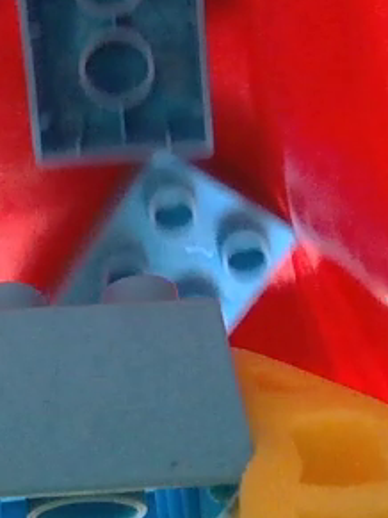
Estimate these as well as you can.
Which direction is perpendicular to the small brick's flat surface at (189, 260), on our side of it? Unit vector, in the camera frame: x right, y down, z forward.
x=0.07, y=0.36, z=-0.93
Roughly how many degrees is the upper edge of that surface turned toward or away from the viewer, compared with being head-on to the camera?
21 degrees toward the viewer
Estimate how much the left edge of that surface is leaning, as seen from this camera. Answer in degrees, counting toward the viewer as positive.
4
